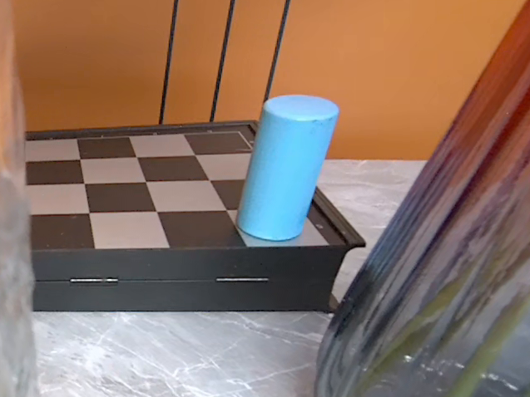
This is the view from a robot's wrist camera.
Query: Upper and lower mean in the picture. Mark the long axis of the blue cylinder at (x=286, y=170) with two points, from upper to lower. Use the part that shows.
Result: (x=307, y=95) and (x=266, y=239)
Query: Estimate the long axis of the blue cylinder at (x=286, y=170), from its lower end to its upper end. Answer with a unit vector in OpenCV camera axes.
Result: (0.19, -0.88, -0.44)
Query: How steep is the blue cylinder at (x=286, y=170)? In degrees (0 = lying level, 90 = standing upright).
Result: 88 deg
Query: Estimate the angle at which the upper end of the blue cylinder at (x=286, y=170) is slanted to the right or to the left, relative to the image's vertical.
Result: right by 16 deg
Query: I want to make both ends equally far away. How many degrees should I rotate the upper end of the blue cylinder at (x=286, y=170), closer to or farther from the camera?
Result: turn it farther from the camera by 24 deg
